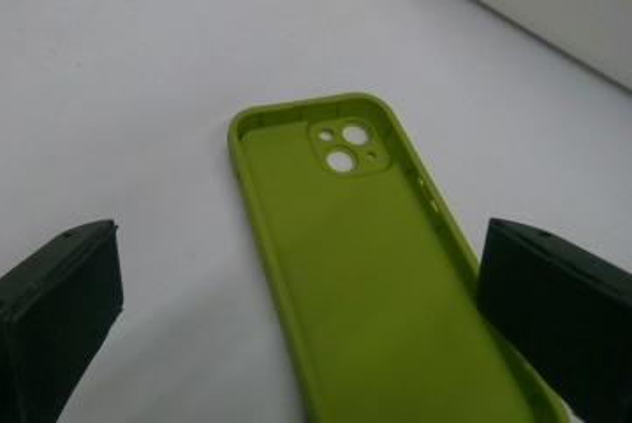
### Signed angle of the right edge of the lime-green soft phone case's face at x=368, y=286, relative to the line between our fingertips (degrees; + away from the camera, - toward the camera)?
4

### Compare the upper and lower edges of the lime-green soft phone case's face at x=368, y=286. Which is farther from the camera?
The upper edge.

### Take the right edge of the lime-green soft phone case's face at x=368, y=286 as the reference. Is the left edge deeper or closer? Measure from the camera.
Closer.

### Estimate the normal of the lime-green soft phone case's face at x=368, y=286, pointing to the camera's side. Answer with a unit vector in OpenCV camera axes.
x=0.20, y=-0.48, z=-0.85

